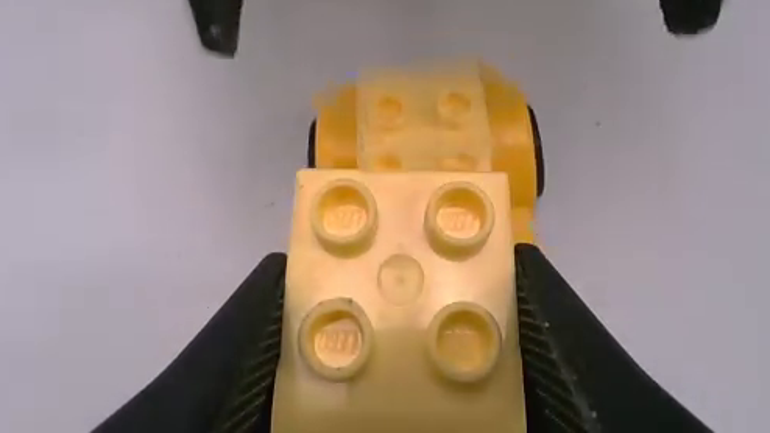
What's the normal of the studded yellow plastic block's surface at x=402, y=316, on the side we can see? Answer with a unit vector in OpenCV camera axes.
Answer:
x=-0.05, y=-0.31, z=-0.95
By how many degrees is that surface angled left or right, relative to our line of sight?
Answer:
Left by 1°.
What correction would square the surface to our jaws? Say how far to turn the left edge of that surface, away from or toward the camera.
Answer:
Turn it toward the camera by 1°.
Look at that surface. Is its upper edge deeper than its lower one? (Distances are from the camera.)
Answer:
Yes.
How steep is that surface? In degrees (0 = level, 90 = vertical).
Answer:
3°.
